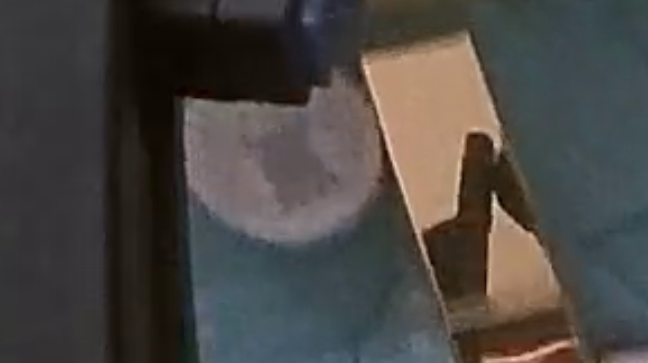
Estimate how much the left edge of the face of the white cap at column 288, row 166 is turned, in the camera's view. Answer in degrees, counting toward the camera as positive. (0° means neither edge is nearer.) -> -10
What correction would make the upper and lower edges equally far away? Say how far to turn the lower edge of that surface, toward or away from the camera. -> Turn it away from the camera by 7 degrees
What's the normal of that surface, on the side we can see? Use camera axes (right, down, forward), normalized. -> (-0.14, -0.11, -0.98)
